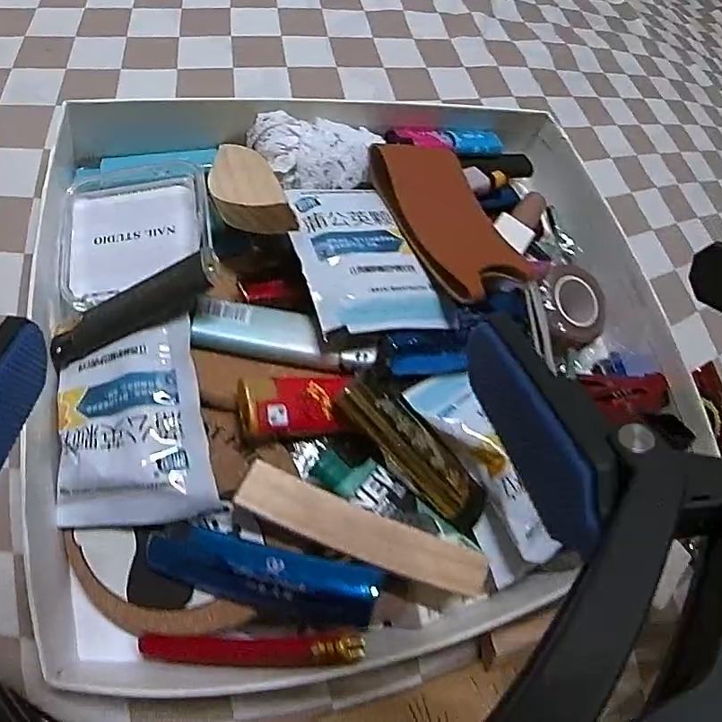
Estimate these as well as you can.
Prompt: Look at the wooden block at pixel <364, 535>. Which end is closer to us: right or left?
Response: left

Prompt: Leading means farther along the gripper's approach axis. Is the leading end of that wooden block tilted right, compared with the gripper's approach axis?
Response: no

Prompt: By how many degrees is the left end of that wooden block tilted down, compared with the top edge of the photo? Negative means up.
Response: -23

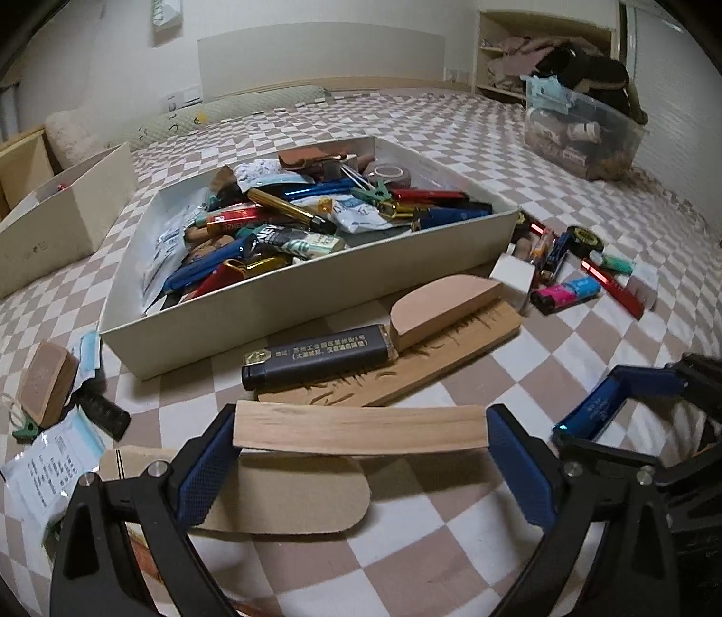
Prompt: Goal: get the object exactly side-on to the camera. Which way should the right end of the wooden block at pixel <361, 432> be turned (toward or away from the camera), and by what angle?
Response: turn it 4° toward the camera

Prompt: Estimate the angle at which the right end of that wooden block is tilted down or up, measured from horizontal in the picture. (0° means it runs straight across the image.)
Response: 2° down

